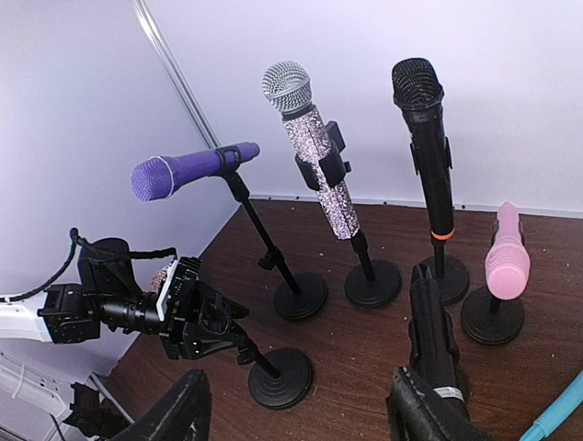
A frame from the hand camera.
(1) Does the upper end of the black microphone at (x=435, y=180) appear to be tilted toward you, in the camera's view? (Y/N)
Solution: Y
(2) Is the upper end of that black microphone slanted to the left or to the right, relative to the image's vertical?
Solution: left
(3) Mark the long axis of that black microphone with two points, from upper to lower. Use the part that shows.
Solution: (x=408, y=59) and (x=448, y=303)
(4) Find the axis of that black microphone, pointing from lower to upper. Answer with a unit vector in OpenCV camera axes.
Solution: [-0.45, -0.55, -0.71]
